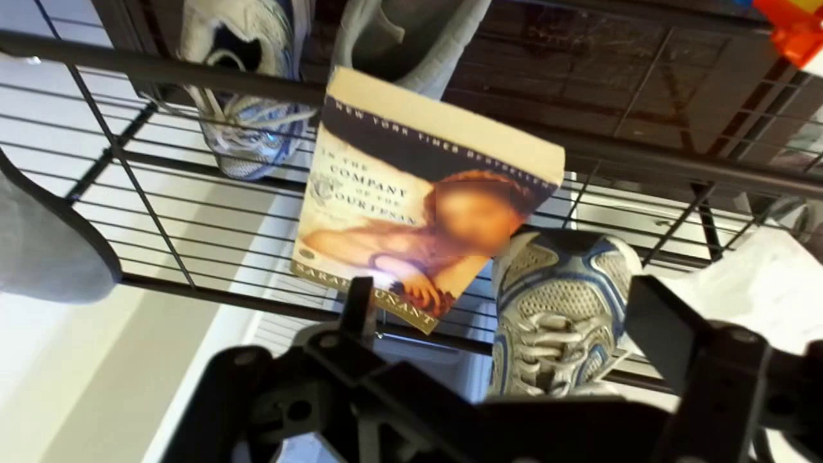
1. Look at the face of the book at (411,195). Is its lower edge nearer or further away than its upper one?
further away
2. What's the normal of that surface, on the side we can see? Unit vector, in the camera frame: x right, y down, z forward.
[-0.17, 0.79, -0.59]
